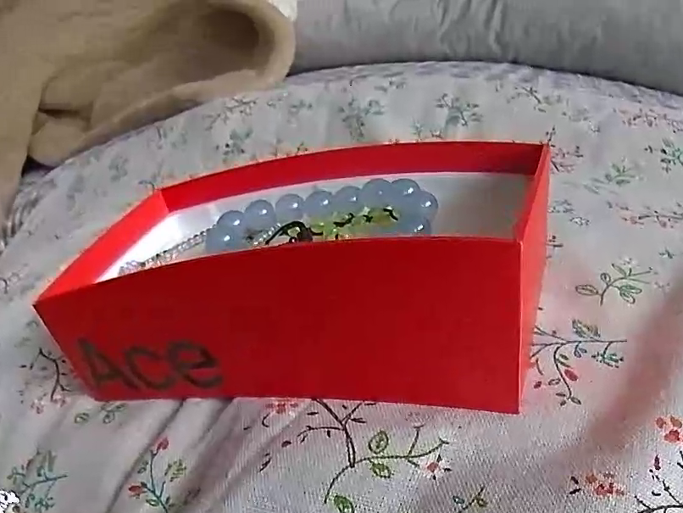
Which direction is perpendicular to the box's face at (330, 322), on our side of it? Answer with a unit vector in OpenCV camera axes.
x=-0.35, y=0.49, z=-0.80

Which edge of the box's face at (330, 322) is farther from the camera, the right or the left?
Left.

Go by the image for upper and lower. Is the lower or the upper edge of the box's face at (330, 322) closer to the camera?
Upper.

